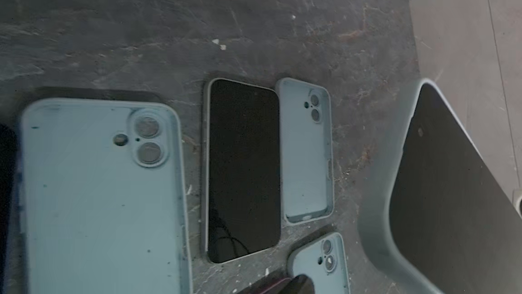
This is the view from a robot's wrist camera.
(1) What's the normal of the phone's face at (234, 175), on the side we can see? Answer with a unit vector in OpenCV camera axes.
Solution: (0.61, -0.11, -0.79)
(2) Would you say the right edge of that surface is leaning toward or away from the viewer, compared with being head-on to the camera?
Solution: Away from the viewer
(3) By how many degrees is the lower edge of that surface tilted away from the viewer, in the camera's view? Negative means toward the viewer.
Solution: -4
